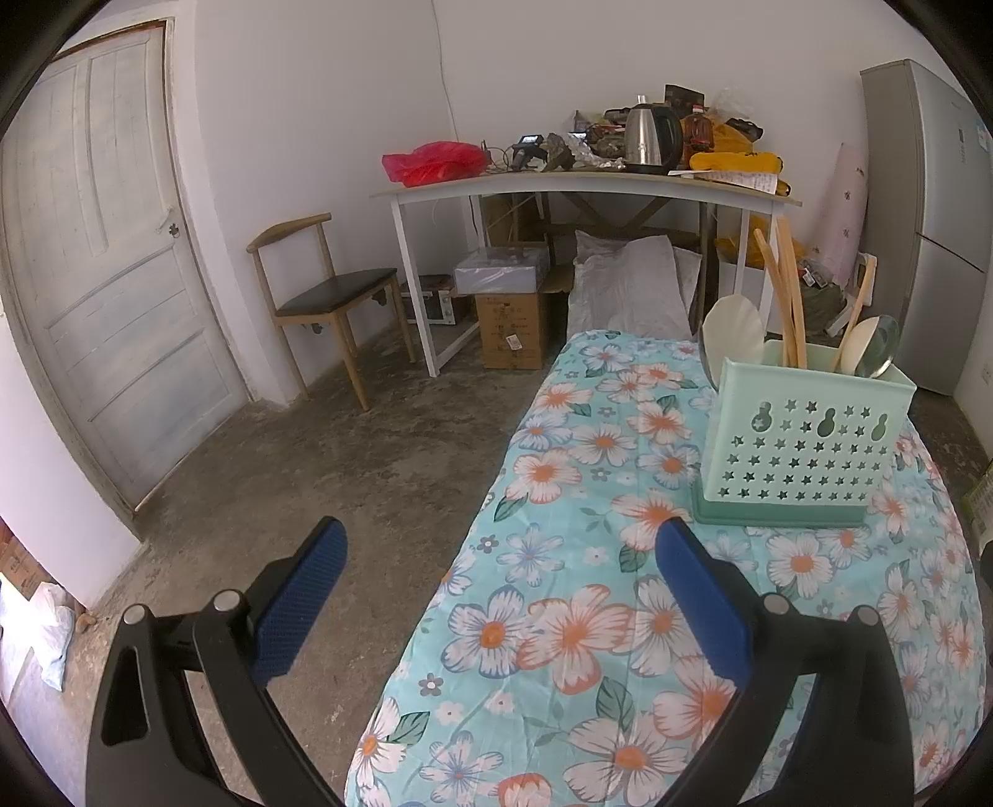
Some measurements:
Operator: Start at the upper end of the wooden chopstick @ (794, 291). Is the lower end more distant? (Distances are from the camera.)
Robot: Yep
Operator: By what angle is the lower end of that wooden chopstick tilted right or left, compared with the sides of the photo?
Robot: Right by 9°
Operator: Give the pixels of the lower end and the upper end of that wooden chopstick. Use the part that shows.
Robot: (803, 368) and (778, 216)
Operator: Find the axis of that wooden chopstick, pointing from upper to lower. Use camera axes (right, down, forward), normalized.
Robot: [0.44, 0.80, 0.40]
